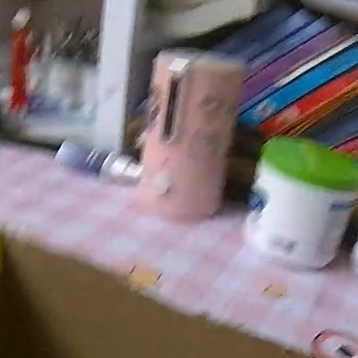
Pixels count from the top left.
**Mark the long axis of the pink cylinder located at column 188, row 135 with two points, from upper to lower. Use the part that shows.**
column 201, row 51 and column 175, row 220

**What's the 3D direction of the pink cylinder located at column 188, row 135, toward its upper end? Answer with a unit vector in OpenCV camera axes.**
x=0.12, y=-0.92, z=-0.37

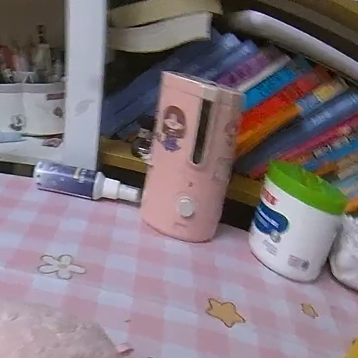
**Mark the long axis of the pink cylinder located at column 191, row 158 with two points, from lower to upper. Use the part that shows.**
column 176, row 238 and column 201, row 79

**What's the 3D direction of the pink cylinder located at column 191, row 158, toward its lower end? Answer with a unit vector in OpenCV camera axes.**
x=-0.20, y=0.94, z=0.29

